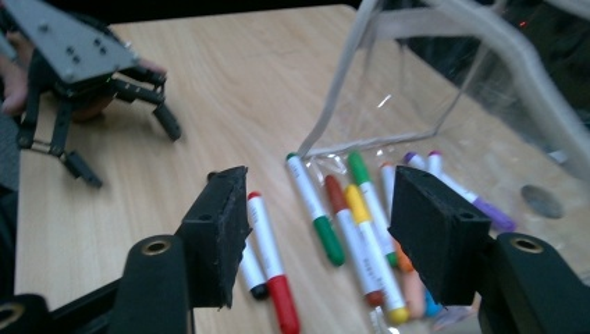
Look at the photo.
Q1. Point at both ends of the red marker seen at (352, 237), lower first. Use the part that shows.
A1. (378, 305) and (328, 175)

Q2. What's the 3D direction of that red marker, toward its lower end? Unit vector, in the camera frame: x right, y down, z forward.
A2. [0.24, 0.77, -0.59]

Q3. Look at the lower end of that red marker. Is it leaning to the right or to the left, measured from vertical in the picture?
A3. Right.

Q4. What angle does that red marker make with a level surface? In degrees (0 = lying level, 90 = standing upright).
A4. 1°.

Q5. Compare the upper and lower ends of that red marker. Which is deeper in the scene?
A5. Upper.

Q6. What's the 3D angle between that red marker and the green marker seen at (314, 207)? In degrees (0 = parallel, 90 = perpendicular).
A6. 6°.

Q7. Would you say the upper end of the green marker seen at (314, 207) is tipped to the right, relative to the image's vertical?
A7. No.

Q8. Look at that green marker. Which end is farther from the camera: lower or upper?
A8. Upper.

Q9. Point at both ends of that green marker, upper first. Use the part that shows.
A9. (290, 153) and (340, 264)

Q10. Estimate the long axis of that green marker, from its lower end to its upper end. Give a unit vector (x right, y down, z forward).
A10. [-0.34, -0.74, 0.59]

